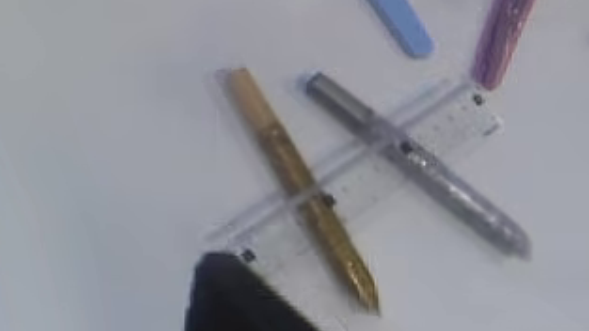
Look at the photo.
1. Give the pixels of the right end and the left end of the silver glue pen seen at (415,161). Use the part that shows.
(530,254) and (311,77)
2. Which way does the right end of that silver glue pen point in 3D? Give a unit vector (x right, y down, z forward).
(0.75, 0.65, 0.15)
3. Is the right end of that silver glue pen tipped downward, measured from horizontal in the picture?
Yes.
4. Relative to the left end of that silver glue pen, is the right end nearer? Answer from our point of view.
No.
